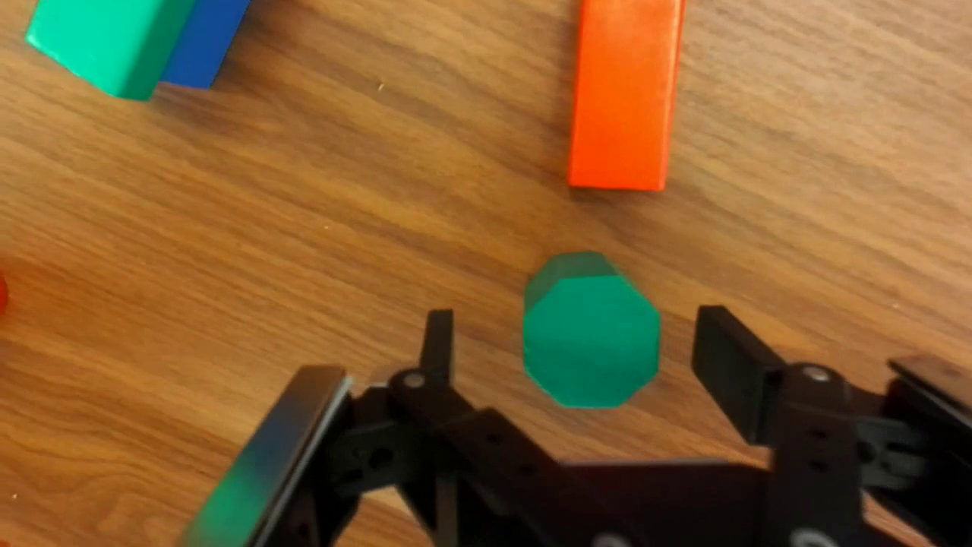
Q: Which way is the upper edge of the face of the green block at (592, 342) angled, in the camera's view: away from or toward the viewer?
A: toward
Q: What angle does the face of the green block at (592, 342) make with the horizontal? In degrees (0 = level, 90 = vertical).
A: 1 degree
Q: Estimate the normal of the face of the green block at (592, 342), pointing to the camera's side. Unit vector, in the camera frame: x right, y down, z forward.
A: x=-0.11, y=0.20, z=-0.97
